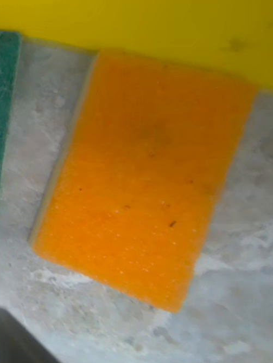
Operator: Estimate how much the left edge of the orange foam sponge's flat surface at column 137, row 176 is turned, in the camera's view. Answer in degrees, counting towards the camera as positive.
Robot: 15
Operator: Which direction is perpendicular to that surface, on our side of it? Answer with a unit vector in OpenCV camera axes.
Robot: x=0.25, y=0.03, z=-0.97
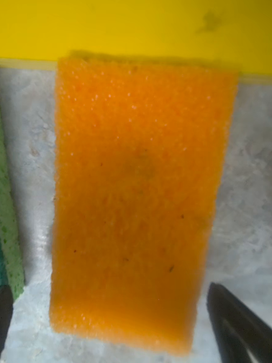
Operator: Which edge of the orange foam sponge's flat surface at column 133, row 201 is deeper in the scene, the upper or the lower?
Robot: The lower edge.
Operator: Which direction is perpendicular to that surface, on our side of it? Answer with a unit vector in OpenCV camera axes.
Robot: x=-0.03, y=0.18, z=-0.98
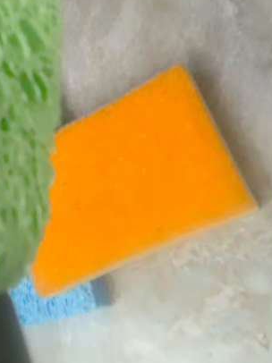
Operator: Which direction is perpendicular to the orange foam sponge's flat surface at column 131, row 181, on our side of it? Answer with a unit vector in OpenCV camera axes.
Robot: x=-0.34, y=-0.08, z=-0.94
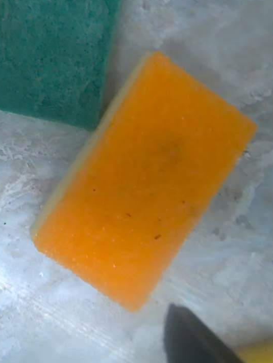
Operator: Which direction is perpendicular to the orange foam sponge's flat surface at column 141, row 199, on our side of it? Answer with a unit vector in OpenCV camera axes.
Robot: x=0.29, y=0.15, z=-0.95
